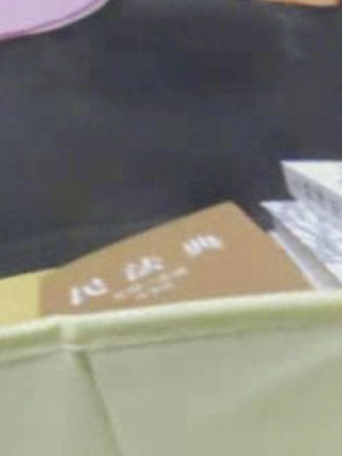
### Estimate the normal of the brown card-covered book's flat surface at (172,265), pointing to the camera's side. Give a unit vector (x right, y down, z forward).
[-0.45, -0.82, -0.35]

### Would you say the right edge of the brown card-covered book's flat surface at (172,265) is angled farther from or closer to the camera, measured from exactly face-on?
Closer to the camera.

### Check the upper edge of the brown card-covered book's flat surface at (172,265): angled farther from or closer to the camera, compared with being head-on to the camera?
Farther from the camera.

